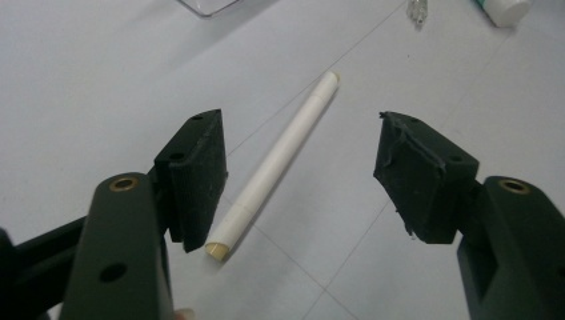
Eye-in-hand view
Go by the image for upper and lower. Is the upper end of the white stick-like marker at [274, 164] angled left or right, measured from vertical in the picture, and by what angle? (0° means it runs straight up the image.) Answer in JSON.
{"direction": "right", "degrees": 34}
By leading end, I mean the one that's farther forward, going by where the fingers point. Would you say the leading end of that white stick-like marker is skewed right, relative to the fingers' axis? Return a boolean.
True
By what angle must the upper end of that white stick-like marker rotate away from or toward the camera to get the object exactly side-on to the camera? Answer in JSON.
{"turn": "toward", "degrees": 30}
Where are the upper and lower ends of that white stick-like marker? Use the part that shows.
[336, 73] and [211, 256]
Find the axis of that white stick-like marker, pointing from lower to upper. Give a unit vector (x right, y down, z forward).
x=0.49, y=-0.74, z=0.46
